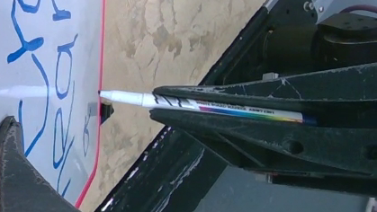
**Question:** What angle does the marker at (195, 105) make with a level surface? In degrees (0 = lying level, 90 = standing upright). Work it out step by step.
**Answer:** Ends: left (99, 94); right (314, 120)
Axis, right to left (right, down, forward): (-0.99, -0.11, -0.05)
Up: (0.76, 0.16, -0.63)
Result: 48 degrees

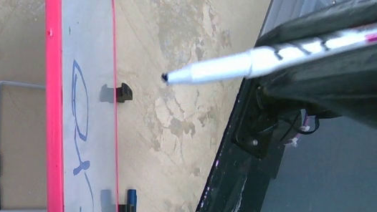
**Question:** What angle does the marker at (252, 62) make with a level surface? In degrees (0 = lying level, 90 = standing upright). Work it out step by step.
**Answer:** Ends: right (376, 34); left (162, 81)
Axis, left to right (right, down, forward): (0.99, -0.16, 0.05)
Up: (0.65, -0.23, -0.73)
Result: 40 degrees

